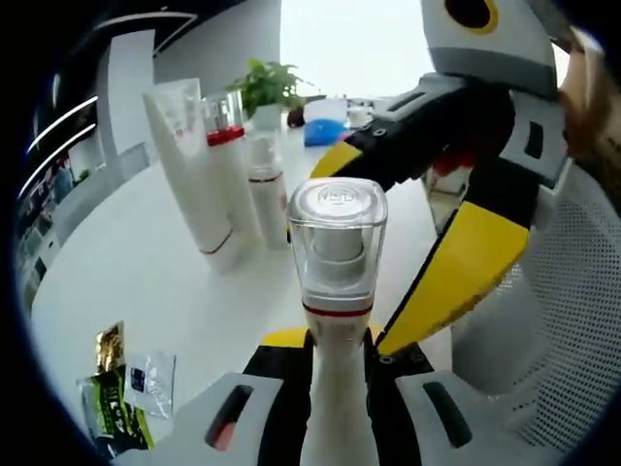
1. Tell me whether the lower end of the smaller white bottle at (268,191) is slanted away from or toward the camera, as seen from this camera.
away
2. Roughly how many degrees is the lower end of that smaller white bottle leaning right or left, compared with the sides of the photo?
10 deg right
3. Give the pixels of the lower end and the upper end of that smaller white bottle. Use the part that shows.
(279,248) and (259,134)
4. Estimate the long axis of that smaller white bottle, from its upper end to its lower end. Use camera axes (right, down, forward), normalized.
(0.08, 0.82, 0.57)
